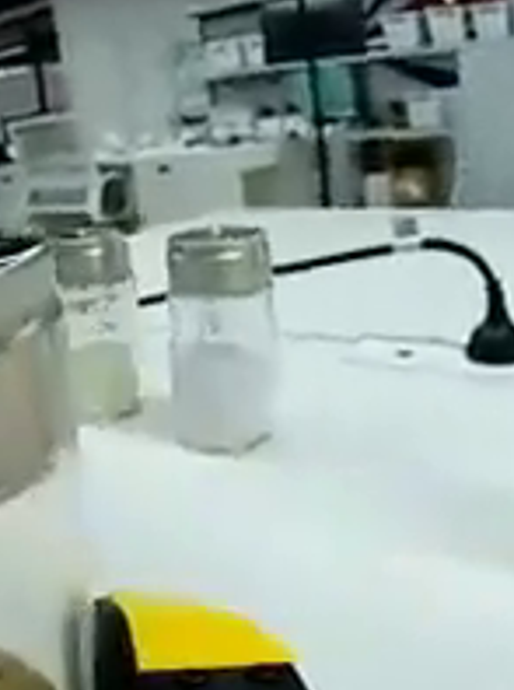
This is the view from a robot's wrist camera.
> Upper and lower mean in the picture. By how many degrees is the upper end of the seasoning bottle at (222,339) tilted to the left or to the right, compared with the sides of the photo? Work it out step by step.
Ends: upper (219,227); lower (220,450)
Result: 0 degrees
